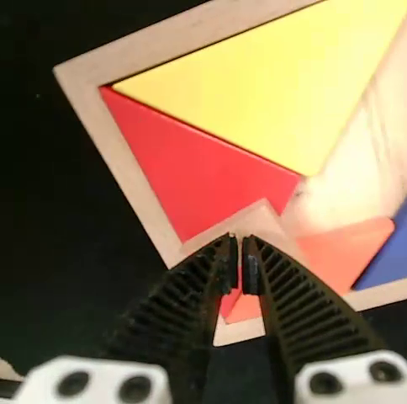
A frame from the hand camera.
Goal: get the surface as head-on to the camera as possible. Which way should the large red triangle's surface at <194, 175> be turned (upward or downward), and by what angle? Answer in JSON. {"turn": "up", "degrees": 23}
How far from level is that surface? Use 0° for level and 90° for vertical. 1 deg.
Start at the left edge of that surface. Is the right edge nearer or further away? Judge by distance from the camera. Nearer.
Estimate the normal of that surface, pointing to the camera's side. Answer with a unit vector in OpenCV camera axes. (-0.13, 0.45, -0.88)
